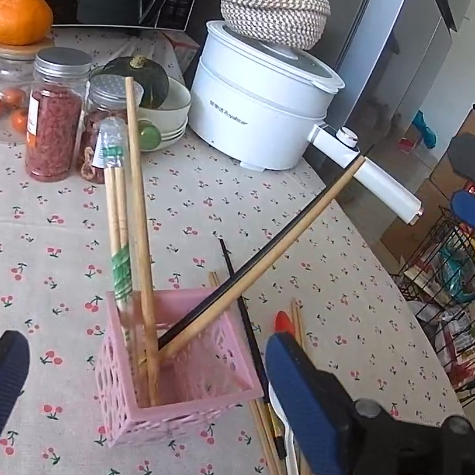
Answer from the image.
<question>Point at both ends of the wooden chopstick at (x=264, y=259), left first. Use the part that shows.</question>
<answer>(x=156, y=354) and (x=365, y=156)</answer>
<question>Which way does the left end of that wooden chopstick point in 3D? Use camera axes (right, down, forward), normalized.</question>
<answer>[-0.72, 0.69, 0.08]</answer>
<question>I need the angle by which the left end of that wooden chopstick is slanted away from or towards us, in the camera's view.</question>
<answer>Away by 4 deg</answer>
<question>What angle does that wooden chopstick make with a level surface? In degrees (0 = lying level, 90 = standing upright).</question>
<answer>54 deg</answer>
